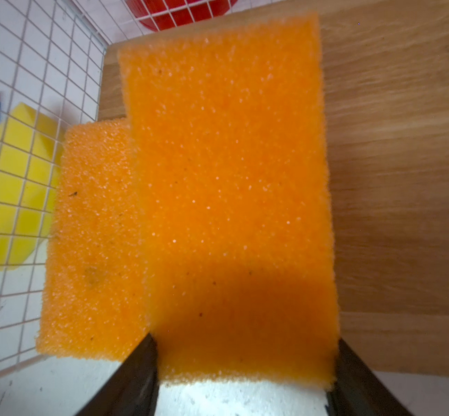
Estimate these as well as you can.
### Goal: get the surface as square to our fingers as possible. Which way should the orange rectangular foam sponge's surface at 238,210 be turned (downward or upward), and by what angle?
Turn it down by 24 deg.

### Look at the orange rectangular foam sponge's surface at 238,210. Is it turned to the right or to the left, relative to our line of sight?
Left.

